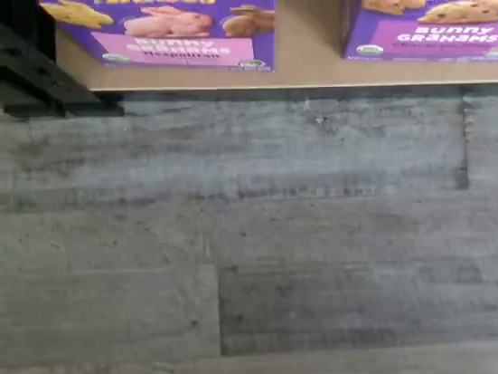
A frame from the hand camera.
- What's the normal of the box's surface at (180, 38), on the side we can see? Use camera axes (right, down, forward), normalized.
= (-0.01, 1.00, -0.06)
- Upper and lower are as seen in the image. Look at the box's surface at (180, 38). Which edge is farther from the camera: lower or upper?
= the lower edge
